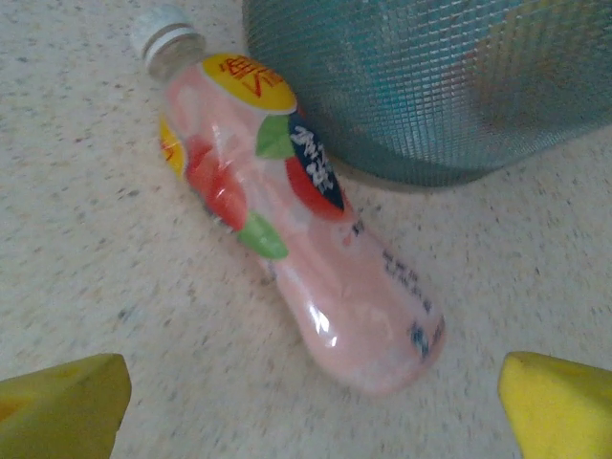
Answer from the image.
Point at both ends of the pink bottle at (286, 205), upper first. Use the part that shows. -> (152, 8) and (407, 382)
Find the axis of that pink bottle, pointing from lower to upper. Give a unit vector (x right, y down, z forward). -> [-0.56, -0.83, -0.02]
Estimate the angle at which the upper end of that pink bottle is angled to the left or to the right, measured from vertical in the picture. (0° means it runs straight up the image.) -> 34 degrees left
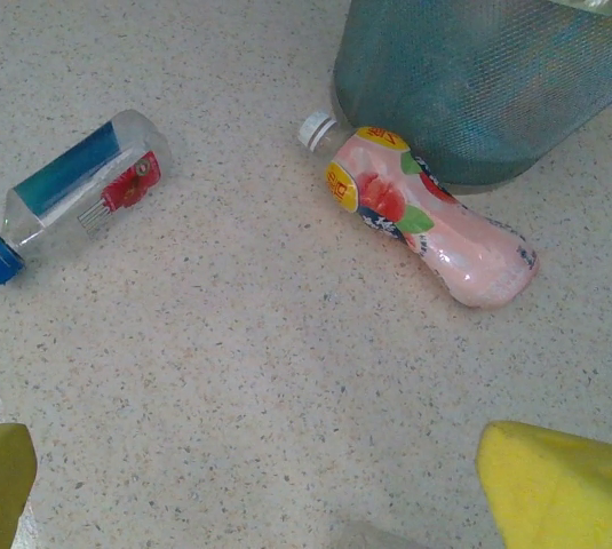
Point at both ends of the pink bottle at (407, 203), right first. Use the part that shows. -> (514, 297) and (308, 117)
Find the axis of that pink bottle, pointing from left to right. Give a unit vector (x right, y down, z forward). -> [0.73, 0.68, -0.05]
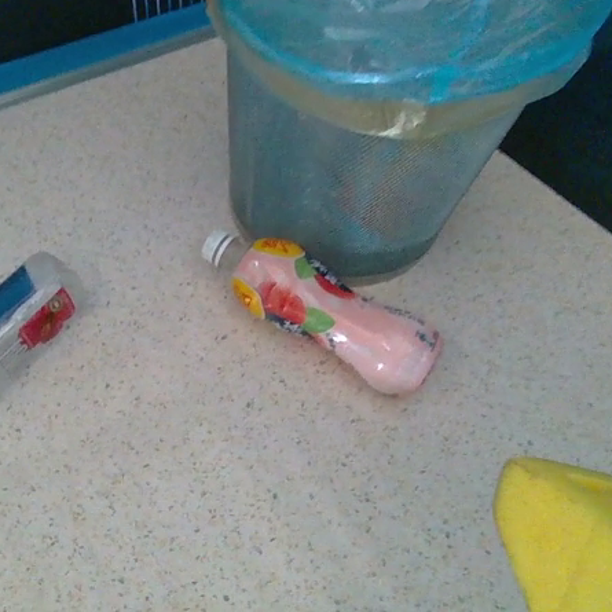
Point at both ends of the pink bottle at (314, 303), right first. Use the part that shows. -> (428, 373) and (208, 238)
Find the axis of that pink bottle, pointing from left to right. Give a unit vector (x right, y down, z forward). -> [0.84, 0.52, -0.12]
